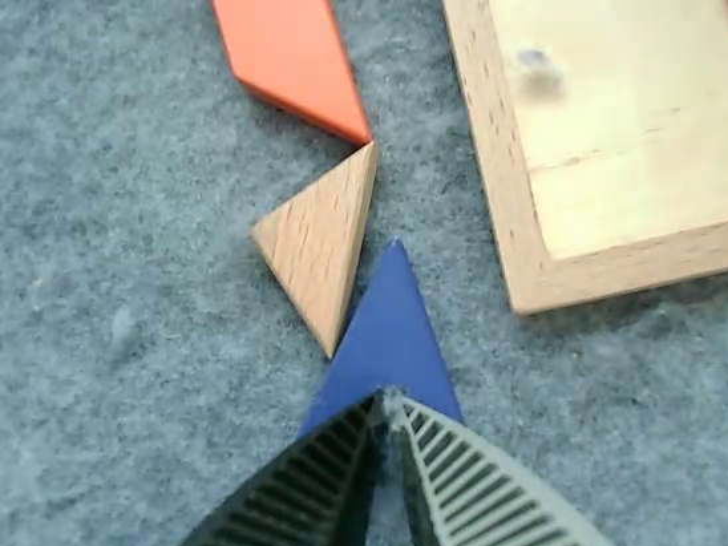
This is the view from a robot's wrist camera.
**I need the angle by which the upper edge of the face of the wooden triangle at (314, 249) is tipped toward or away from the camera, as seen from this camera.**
10° away

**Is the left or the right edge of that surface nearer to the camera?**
Right

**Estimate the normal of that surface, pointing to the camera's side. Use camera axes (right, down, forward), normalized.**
(-0.21, -0.13, -0.97)

